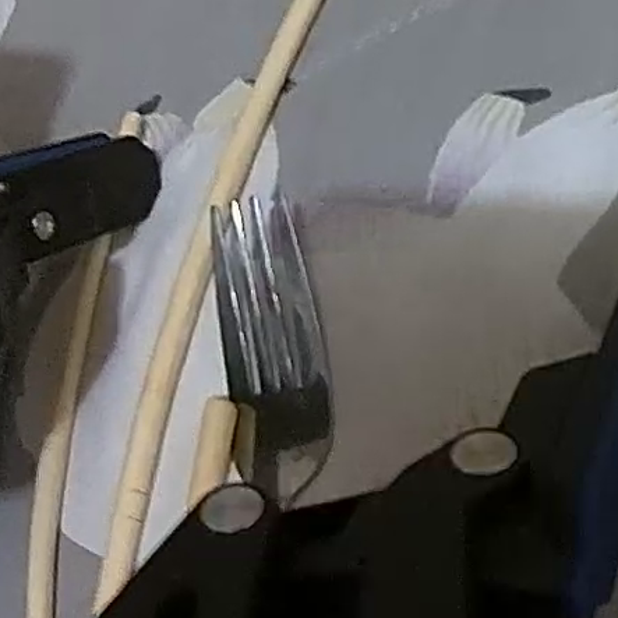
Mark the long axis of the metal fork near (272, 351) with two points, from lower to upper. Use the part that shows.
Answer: (296, 504) and (260, 196)
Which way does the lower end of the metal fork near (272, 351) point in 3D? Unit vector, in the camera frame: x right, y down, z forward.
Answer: [0.08, 0.89, -0.44]
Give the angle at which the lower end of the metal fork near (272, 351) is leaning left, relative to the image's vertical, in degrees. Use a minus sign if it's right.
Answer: -7
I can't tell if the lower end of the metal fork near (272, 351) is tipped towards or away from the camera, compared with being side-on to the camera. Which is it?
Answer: Towards.
